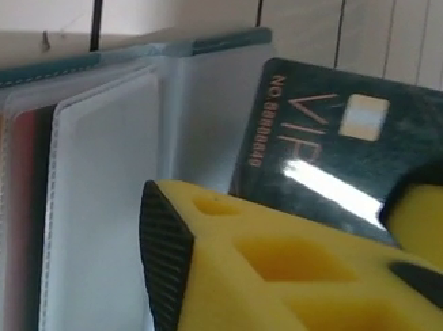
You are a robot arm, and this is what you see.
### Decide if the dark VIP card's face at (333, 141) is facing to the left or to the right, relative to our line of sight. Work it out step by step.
Normal (right, down, forward): [-0.35, 0.04, -0.94]
Result: left

